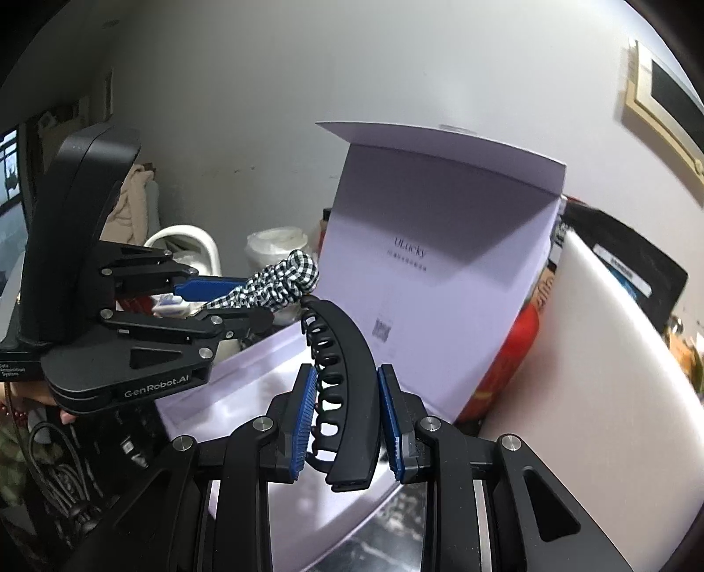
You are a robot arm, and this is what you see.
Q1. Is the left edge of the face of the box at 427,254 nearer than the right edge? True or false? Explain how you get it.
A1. Normal (right, down, forward): x=-0.65, y=0.09, z=-0.75
Result: false

